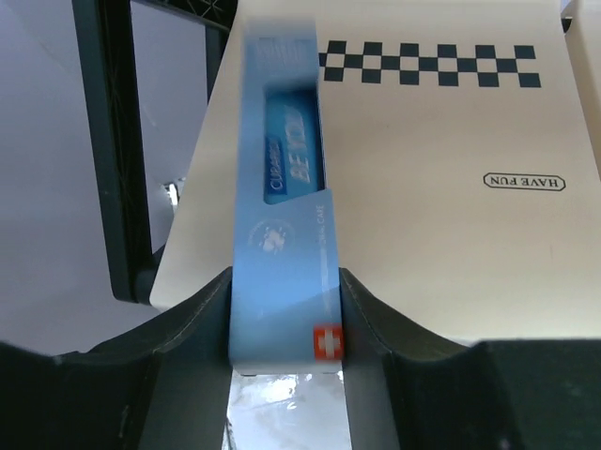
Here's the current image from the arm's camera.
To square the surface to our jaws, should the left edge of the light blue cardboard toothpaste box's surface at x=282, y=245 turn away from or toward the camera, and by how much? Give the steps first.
Normal (right, down, forward): x=-0.07, y=-0.50, z=-0.86
Line between the fingertips: x=1.00, y=0.00, z=-0.01
Result: Turn it 3 degrees toward the camera

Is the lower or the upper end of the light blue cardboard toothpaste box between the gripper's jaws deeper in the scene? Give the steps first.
Ends: upper x=279, y=21; lower x=285, y=373
Axis, lower to upper (right, down, forward): x=-0.04, y=-0.85, z=0.53
Result: The upper end

